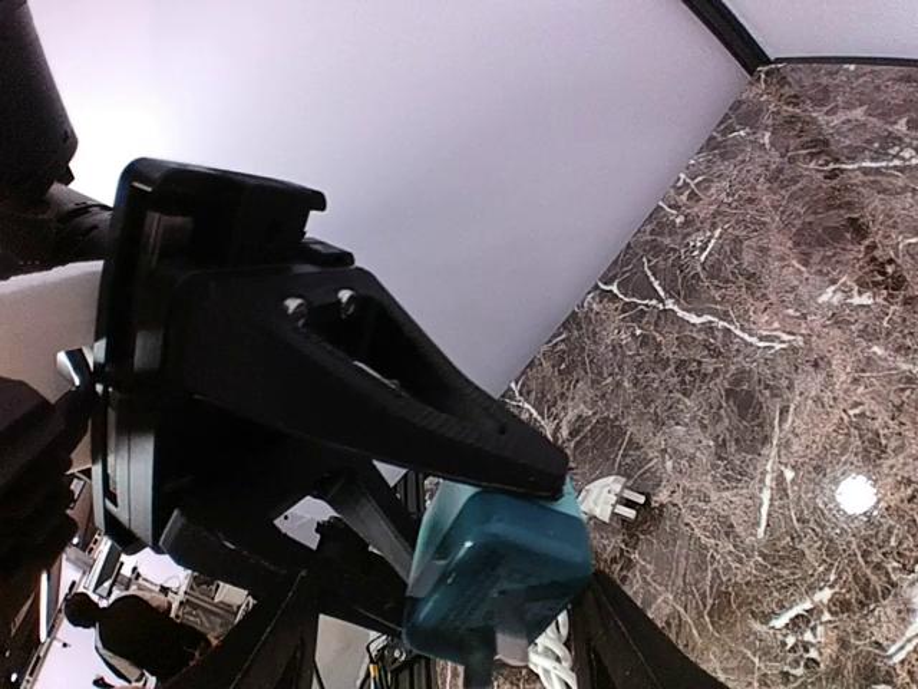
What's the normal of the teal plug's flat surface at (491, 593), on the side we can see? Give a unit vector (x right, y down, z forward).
x=-0.01, y=0.26, z=-0.97
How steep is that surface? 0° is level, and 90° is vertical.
78°.
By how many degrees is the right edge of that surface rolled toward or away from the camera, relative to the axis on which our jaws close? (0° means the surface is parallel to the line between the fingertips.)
Toward by 2°.
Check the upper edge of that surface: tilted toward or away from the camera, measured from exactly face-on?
Toward.
